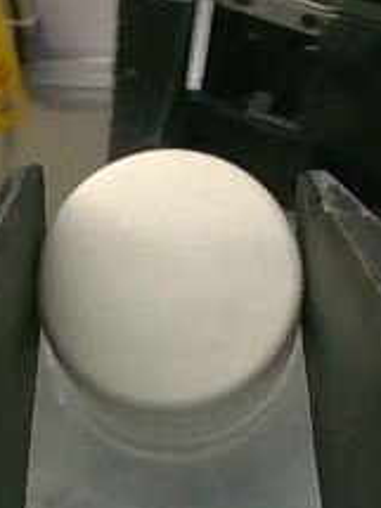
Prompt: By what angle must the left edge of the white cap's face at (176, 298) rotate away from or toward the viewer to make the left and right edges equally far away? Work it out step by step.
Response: Normal (right, down, forward): x=0.08, y=-0.39, z=-0.92
Result: turn it 4 deg away from the viewer

